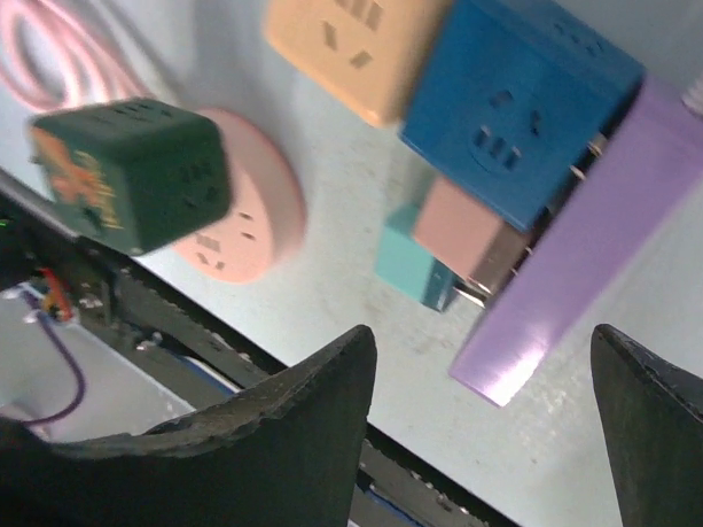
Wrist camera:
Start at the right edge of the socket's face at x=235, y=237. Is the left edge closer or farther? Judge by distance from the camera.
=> farther
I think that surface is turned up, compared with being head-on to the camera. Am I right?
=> no
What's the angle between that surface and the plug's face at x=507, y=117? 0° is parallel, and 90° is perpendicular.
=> 2 deg
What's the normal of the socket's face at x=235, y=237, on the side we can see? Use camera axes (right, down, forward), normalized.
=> (-0.55, 0.47, -0.69)
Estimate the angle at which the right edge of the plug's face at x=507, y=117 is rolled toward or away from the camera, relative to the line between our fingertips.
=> 22 deg toward
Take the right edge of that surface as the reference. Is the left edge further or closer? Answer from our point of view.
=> further
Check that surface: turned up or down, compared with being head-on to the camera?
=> down
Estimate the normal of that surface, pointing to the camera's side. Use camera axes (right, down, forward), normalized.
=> (-0.57, 0.45, -0.69)
